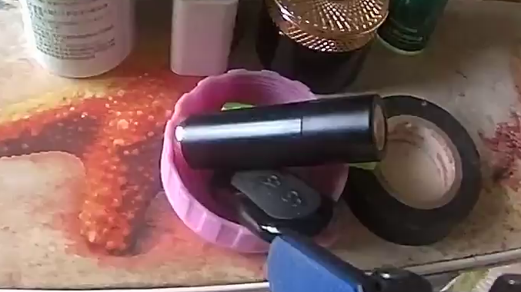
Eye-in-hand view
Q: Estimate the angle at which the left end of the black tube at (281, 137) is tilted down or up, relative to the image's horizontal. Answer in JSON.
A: {"direction": "down", "degrees": 7}
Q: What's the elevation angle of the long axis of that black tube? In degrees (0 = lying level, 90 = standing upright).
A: 34 degrees
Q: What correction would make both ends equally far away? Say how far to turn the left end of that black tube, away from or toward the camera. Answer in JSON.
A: {"turn": "toward", "degrees": 23}
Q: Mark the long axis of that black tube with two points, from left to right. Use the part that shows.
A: (177, 150) and (385, 123)
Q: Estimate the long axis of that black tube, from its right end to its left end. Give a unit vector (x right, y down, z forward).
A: x=-0.91, y=0.11, z=0.41
